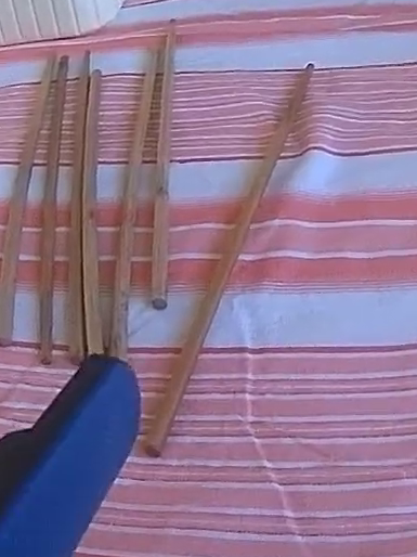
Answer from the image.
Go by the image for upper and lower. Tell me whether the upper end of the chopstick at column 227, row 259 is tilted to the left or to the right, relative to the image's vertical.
Right.
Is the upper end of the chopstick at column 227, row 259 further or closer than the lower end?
Further.
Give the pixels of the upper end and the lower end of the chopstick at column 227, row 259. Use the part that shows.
column 312, row 64 and column 151, row 457
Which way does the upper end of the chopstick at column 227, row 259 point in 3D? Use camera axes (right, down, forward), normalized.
[0.32, -0.73, 0.61]
